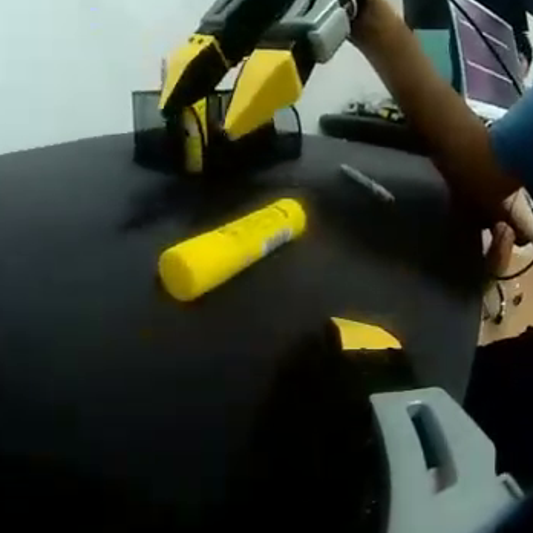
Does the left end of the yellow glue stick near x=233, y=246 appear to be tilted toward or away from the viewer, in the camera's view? Toward.
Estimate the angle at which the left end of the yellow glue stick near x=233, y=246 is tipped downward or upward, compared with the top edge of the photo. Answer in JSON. {"direction": "down", "degrees": 29}
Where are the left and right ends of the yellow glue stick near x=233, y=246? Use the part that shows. x=163, y=283 and x=301, y=206
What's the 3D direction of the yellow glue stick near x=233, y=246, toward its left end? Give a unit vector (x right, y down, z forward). [-0.57, 0.39, -0.72]
